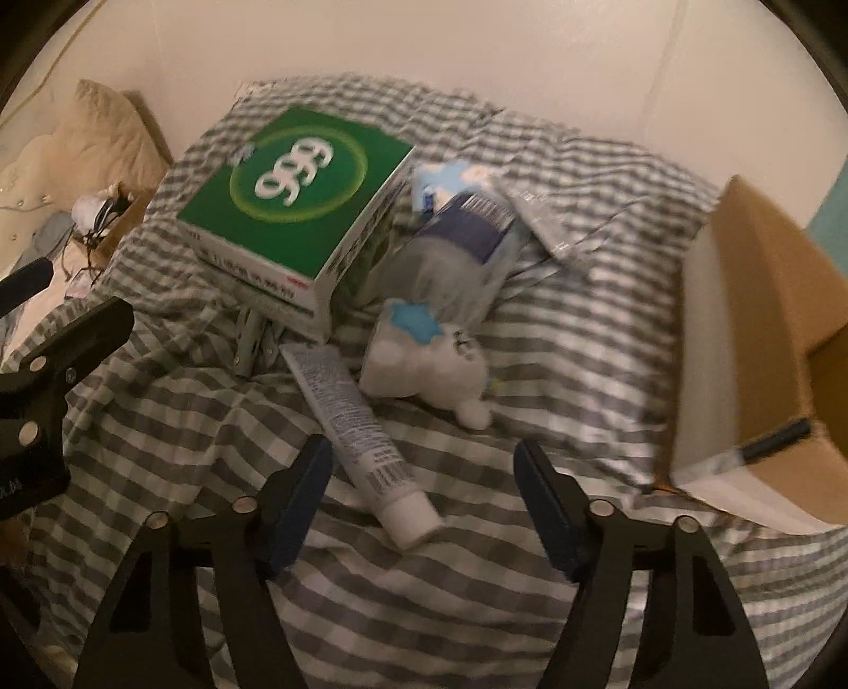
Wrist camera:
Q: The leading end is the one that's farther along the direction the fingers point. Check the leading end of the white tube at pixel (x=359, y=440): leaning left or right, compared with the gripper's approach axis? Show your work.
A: Ends: upper (x=302, y=335); lower (x=424, y=540)
Axis, lower to upper (right, down, forward): x=-0.55, y=-0.60, z=0.58
Fingers: x=0.00, y=-0.23, z=0.97
Result: Left.
